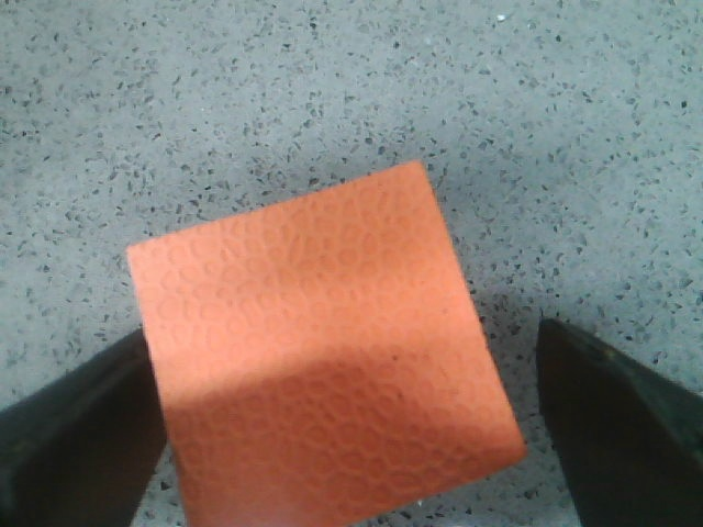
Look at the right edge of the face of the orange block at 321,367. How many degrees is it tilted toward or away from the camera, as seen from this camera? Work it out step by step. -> Normal (right, down, forward): x=0.00, y=-0.21, z=-0.98
Result: 3 deg toward
